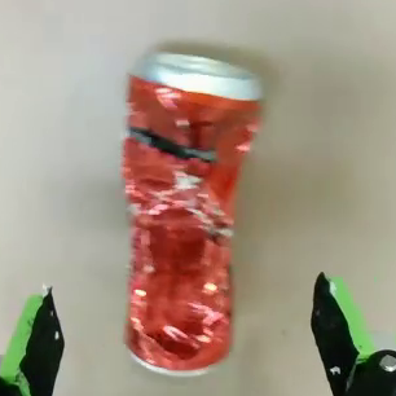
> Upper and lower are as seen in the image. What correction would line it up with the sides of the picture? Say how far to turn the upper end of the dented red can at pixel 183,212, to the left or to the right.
0°
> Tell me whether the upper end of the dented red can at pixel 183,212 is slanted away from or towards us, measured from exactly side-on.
Towards
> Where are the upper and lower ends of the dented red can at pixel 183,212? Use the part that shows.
183,52 and 183,373
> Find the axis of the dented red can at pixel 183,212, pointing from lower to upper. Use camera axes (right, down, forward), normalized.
(0.01, -0.94, -0.34)
